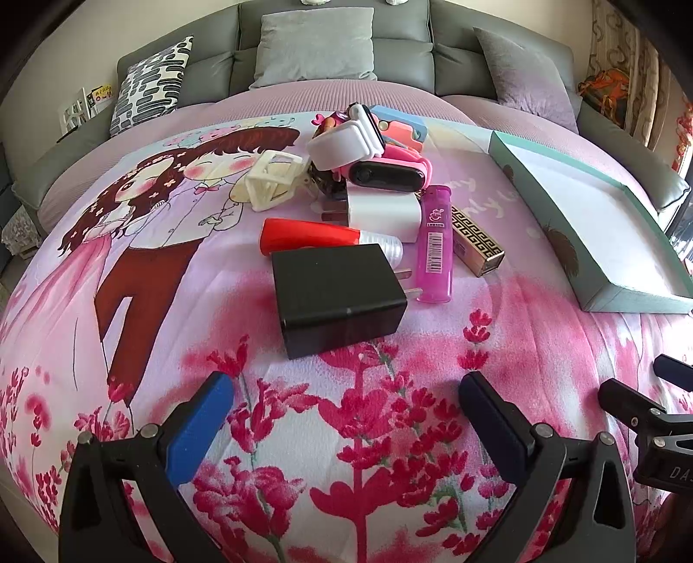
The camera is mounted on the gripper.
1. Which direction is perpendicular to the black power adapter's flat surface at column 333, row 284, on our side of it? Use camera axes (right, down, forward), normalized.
(0.11, -0.65, -0.75)
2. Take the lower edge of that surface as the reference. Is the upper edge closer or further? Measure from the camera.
further
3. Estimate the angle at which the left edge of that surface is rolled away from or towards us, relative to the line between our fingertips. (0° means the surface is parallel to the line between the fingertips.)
5° towards us
